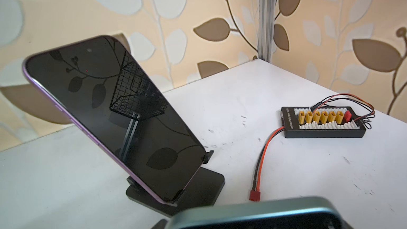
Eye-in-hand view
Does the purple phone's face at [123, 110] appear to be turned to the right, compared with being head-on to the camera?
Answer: yes
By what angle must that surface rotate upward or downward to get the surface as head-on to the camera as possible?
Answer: turn it 17 degrees down
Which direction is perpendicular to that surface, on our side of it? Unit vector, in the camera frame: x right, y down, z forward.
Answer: [0.60, -0.26, -0.76]
